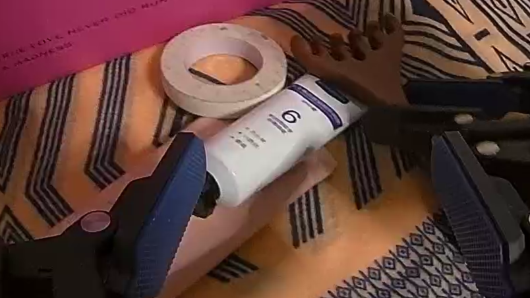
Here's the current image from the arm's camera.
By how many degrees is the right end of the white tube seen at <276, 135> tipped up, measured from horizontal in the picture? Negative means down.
35
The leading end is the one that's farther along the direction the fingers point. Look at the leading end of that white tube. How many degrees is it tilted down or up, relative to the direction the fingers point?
0°.
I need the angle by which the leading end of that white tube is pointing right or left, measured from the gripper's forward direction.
Right by 31°.
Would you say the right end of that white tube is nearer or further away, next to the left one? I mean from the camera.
Further away.
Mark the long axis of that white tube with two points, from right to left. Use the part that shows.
<347, 85> and <205, 184>
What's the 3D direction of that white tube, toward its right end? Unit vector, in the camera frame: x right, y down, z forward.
x=0.61, y=-0.43, z=0.67
